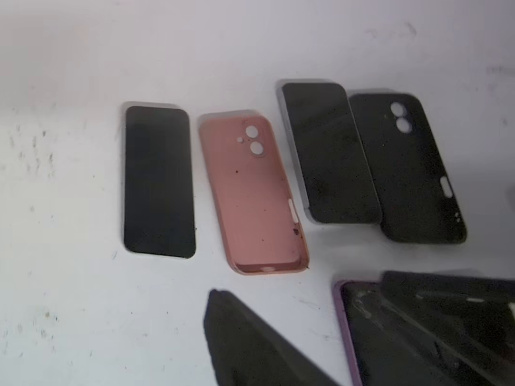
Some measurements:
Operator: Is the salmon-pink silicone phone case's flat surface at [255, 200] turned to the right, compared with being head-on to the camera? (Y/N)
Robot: Y
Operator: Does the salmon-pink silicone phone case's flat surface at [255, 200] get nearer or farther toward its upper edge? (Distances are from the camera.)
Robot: Farther.
